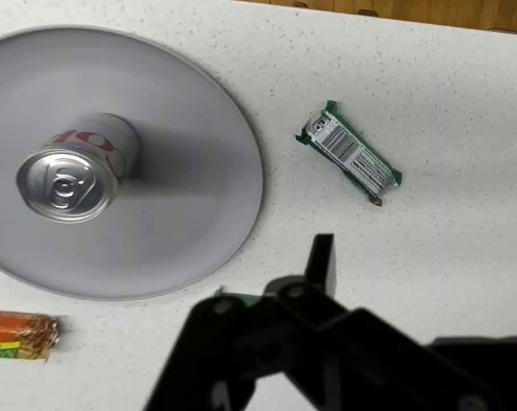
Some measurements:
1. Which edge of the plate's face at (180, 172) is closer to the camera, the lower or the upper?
Upper.
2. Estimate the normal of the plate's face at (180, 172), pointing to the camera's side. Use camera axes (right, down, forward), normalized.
[0.06, 0.46, -0.89]
